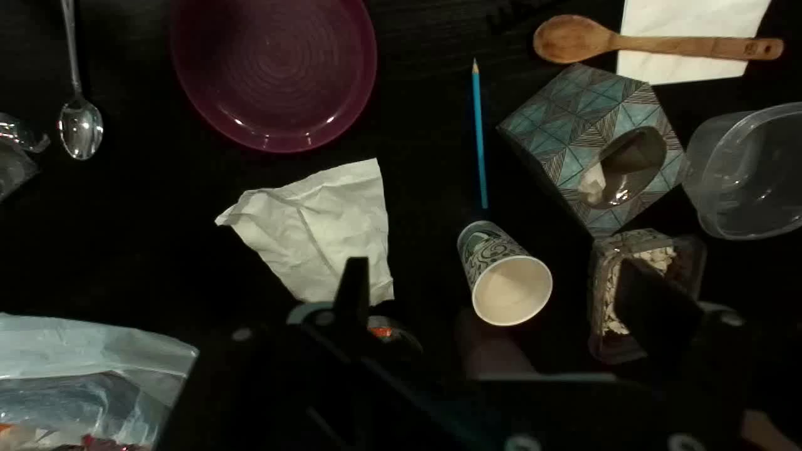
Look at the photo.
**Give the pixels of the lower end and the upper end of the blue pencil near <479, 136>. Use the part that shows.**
<484, 209> and <474, 58>

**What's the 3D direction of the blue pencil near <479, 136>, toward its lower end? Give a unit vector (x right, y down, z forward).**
[0.14, 0.89, 0.44]

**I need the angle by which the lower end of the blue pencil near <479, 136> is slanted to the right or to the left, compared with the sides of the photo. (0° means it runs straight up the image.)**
4° to the right

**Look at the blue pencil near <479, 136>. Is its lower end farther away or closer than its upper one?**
farther away

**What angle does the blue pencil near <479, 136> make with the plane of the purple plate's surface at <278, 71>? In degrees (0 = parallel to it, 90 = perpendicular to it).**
0°

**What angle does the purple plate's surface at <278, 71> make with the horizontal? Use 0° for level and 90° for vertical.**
1°

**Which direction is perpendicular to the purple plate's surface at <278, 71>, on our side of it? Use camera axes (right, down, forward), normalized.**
[0.15, 0.42, -0.89]

